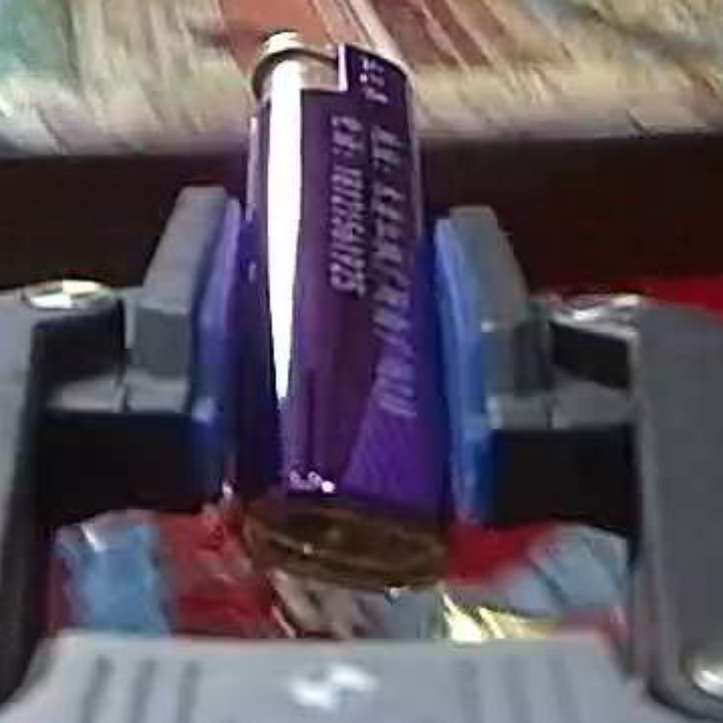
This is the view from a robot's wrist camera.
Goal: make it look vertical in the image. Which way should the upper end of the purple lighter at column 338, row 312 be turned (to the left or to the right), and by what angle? turn it right by 2 deg
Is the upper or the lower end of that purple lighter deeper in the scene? upper
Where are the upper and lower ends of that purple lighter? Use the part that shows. column 329, row 32 and column 347, row 590
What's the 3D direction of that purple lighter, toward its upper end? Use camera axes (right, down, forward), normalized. [-0.04, -0.75, 0.66]
